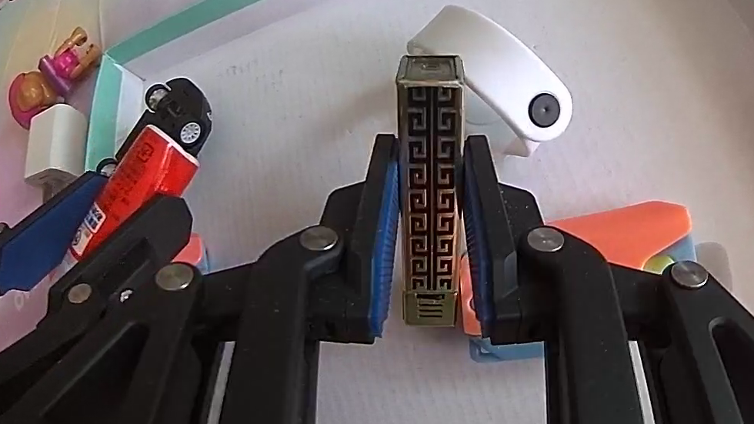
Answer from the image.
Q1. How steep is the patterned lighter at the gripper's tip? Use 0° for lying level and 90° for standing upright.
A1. 39 degrees.

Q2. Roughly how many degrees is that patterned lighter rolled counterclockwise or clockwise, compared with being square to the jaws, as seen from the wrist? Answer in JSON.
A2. {"direction": "none", "degrees": 0}

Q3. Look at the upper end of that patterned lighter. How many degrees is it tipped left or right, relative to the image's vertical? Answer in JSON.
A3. {"direction": "none", "degrees": 0}

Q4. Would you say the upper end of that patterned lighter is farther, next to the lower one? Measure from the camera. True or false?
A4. False.

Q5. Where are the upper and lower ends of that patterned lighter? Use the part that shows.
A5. <430, 56> and <428, 326>

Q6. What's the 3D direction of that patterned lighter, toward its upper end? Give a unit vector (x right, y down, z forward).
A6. x=-0.03, y=-0.88, z=-0.48

